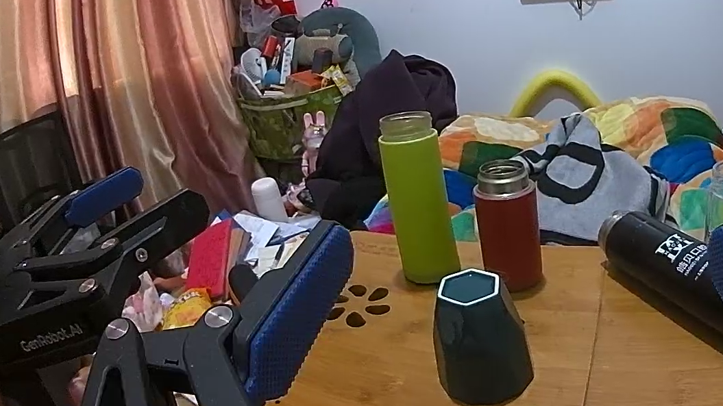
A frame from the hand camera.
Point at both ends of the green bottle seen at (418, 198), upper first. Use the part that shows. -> (405, 112) and (433, 283)
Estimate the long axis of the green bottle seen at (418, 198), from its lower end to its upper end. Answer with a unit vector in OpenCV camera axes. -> [-0.18, -0.92, -0.35]
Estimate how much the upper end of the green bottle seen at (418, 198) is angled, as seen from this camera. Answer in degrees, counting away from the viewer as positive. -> -22
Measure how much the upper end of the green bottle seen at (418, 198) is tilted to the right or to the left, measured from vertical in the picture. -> left by 9 degrees
